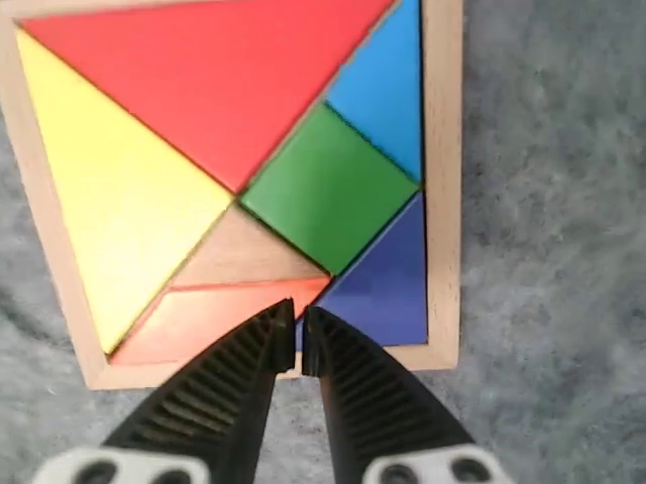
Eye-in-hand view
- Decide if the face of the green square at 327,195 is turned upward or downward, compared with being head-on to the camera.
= down
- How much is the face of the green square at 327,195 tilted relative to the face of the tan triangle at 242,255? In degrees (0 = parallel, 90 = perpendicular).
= 2 deg
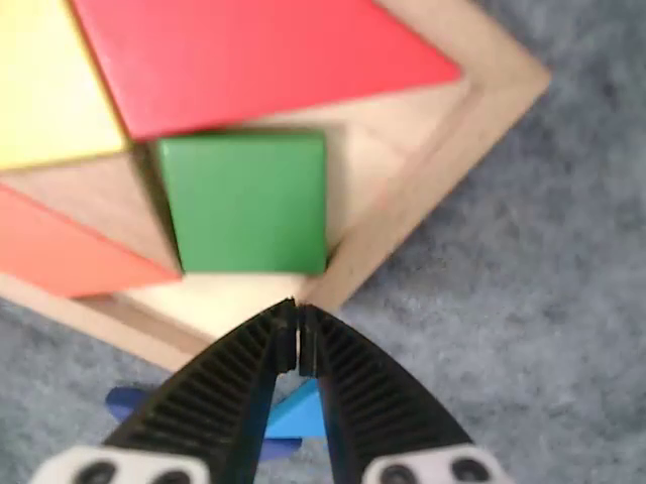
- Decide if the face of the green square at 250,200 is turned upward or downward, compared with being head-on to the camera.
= down
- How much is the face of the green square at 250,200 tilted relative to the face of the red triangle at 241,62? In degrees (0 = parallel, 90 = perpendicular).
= 2 deg
